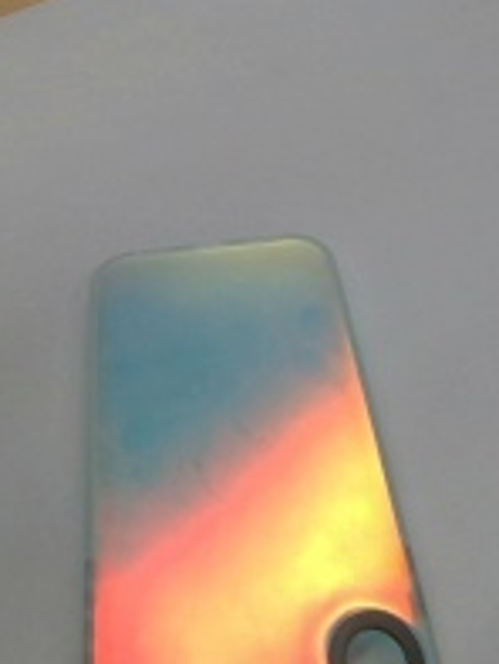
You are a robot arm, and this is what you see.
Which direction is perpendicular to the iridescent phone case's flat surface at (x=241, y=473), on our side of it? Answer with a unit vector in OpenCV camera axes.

x=0.00, y=-0.58, z=-0.82

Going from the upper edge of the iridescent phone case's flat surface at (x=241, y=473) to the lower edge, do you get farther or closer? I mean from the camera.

Closer.

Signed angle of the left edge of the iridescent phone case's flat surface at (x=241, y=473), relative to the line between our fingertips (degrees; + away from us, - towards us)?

4

